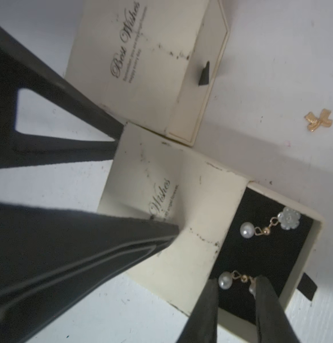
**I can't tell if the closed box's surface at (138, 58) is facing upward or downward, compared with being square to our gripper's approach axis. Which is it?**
up

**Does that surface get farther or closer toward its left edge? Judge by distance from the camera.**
farther

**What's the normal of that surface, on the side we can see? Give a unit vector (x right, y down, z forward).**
(-0.43, -0.01, -0.90)

